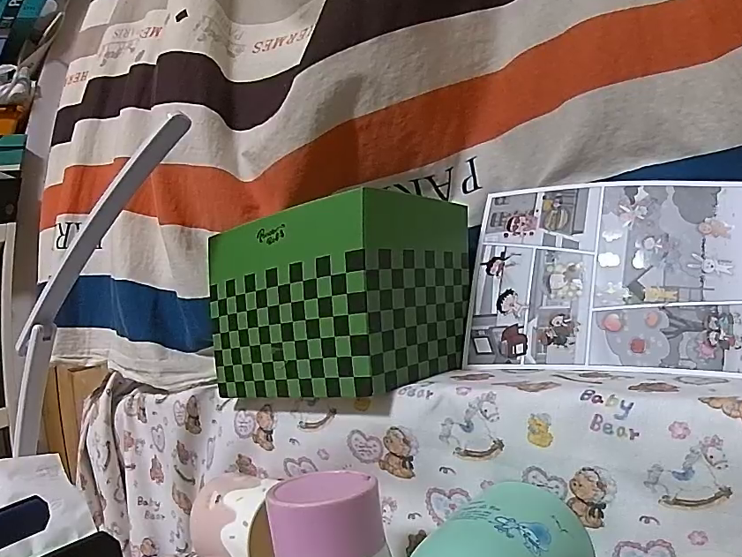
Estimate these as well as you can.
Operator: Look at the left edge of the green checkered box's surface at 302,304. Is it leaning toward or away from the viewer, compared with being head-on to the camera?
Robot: Away.
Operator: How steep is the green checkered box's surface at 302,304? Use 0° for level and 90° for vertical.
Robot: 86°.
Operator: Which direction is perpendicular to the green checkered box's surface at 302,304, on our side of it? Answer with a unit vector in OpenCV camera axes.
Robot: (-0.63, 0.02, -0.78)
